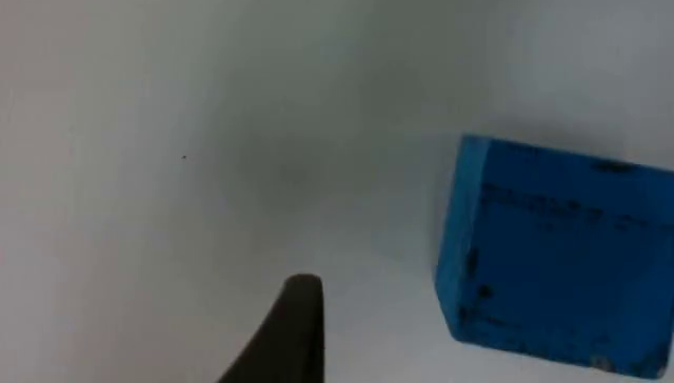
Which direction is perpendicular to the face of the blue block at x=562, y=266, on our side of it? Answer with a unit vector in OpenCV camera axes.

x=-0.09, y=0.07, z=-0.99

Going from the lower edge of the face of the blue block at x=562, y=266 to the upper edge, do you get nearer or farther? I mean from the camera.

Nearer.

